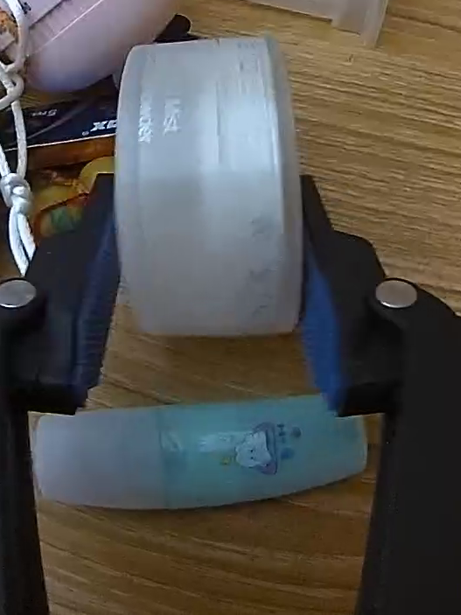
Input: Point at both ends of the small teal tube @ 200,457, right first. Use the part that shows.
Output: 365,430 and 32,459
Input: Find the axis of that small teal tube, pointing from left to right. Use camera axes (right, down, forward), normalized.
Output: [0.99, -0.12, 0.05]
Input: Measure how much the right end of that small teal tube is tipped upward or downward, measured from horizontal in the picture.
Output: 5 degrees up
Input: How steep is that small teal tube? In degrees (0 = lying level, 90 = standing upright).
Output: 0 degrees
